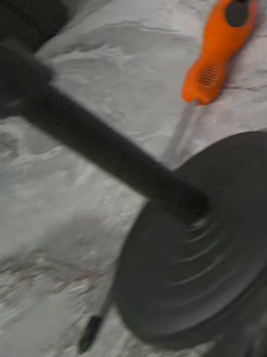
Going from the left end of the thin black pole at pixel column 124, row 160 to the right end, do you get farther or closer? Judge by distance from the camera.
Farther.
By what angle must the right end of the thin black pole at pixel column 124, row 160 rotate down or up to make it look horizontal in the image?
Turn it 35° up.
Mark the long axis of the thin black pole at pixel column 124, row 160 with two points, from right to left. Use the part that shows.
column 203, row 216 and column 34, row 97
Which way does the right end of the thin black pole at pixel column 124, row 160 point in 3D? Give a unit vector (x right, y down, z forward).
x=0.64, y=0.52, z=0.57
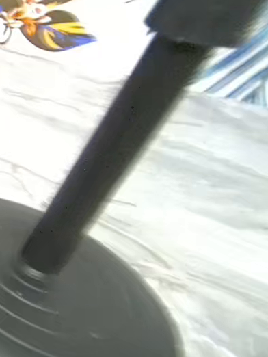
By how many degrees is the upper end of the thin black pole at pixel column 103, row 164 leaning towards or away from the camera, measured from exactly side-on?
30° towards.
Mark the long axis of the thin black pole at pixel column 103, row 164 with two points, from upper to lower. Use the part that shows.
column 184, row 41 and column 33, row 269
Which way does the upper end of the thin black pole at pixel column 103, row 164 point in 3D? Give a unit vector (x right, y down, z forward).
x=0.43, y=-0.77, z=-0.48
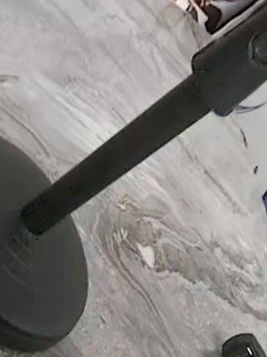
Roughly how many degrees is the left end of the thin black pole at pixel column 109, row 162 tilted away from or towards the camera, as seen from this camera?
29° away.
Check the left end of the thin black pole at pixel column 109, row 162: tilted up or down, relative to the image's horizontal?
Down.
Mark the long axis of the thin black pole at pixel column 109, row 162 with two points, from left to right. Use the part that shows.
column 24, row 226 and column 201, row 93
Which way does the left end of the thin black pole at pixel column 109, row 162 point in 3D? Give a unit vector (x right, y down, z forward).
x=-0.76, y=0.46, z=0.45
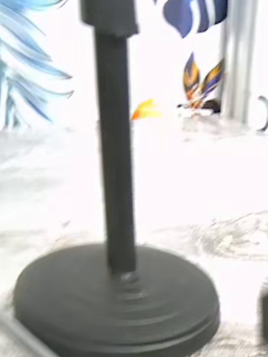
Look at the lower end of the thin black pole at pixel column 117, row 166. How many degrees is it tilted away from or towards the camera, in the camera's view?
22° away.
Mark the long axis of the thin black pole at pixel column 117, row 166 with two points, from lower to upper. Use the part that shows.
column 124, row 280 and column 109, row 32
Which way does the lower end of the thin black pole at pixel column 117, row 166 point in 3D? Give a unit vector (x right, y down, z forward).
x=-0.02, y=0.93, z=0.37
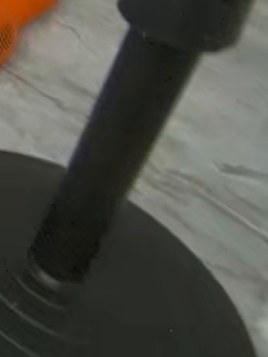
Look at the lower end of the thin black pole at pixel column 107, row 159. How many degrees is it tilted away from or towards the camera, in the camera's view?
45° away.
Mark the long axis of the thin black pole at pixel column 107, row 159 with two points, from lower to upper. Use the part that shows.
column 49, row 274 and column 168, row 40
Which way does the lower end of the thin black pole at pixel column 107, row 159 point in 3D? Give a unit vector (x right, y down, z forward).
x=-0.34, y=0.64, z=0.69
